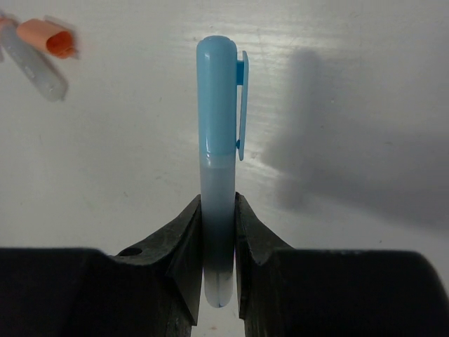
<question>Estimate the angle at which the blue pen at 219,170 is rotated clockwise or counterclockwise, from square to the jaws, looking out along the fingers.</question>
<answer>Clockwise by 2°</answer>
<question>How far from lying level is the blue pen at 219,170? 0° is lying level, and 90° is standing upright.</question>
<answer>2°</answer>
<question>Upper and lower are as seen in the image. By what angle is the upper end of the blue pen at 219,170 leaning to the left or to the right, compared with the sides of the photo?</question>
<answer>To the right by 1°</answer>
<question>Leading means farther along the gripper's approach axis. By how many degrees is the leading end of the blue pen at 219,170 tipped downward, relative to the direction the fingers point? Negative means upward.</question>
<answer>-60</answer>
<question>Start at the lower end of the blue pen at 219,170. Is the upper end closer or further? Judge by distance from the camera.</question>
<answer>Closer</answer>
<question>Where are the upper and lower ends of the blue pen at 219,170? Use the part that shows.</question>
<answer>221,36 and 217,307</answer>
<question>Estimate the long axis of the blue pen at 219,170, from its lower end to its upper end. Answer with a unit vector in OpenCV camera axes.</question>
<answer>[0.02, -0.94, -0.34]</answer>
